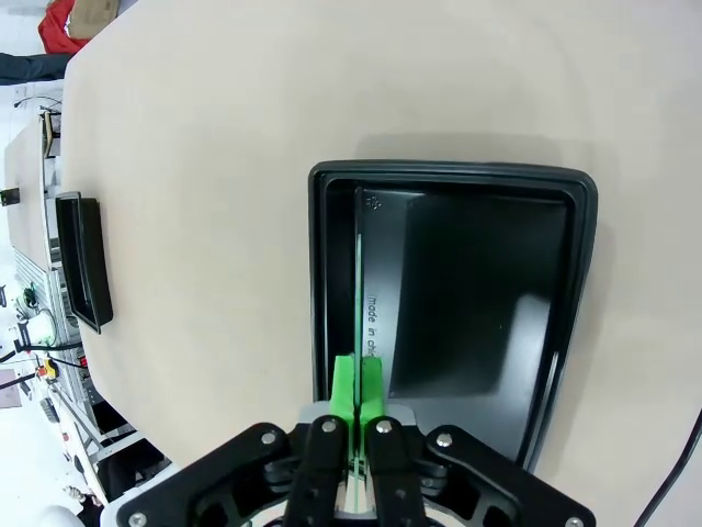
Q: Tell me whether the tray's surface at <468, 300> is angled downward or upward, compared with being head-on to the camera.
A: Down
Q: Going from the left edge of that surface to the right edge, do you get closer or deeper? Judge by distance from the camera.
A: Closer
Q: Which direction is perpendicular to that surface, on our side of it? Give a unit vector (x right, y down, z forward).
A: (-0.54, 0.19, -0.82)
